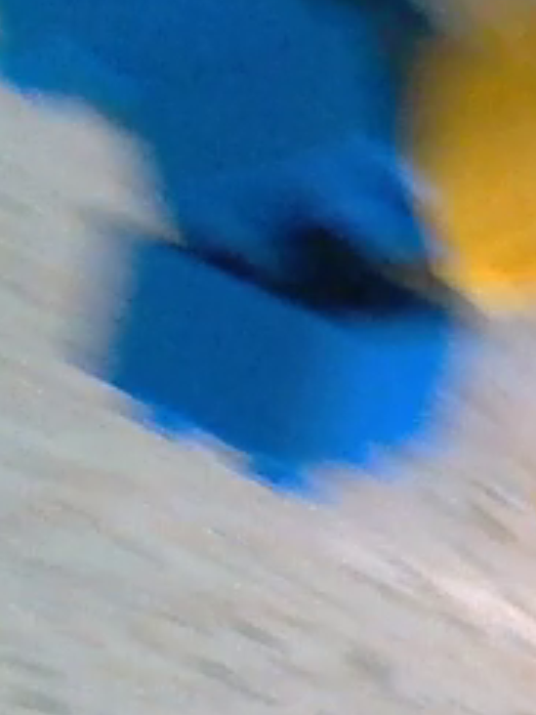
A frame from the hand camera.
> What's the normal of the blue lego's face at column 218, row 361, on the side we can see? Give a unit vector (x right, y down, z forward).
[-0.60, 0.09, -0.80]
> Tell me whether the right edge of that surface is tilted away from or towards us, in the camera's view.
Towards.
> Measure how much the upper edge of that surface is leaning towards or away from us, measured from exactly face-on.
7° towards.
